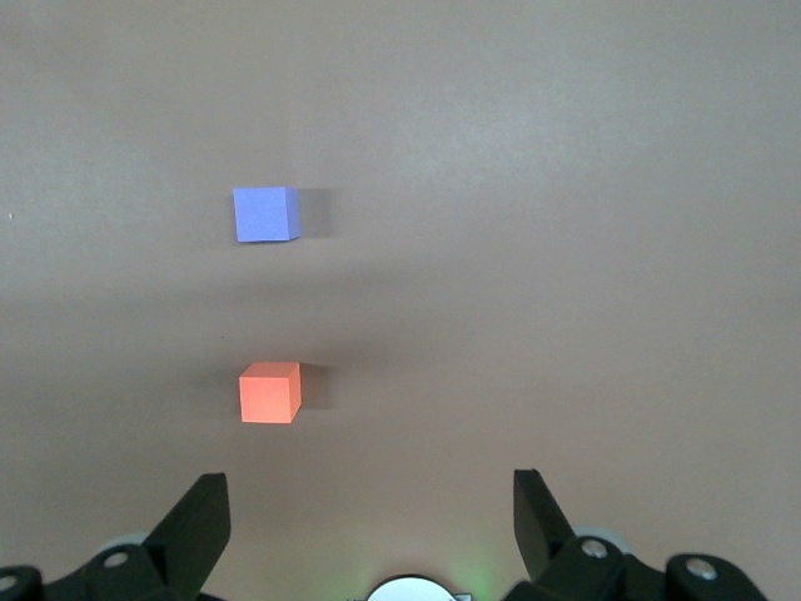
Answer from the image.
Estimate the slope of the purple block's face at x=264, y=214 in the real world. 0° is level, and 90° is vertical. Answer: 1 degree
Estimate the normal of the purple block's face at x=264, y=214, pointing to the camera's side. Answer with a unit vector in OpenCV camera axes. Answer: (-0.04, 0.24, -0.97)
